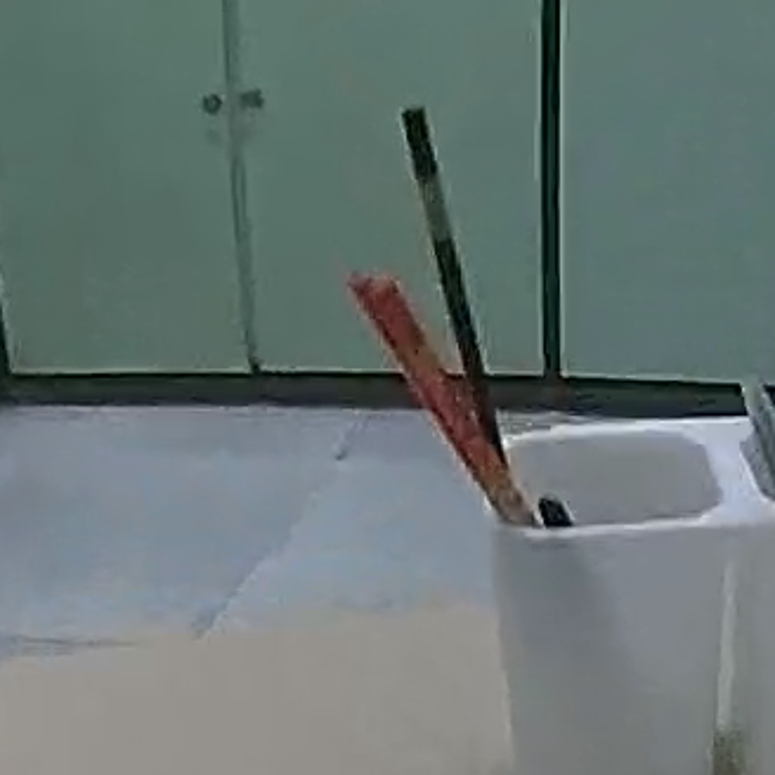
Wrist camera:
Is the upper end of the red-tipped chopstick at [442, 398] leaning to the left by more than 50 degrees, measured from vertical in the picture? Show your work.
Ends: upper [360, 269]; lower [524, 527]
Result: no

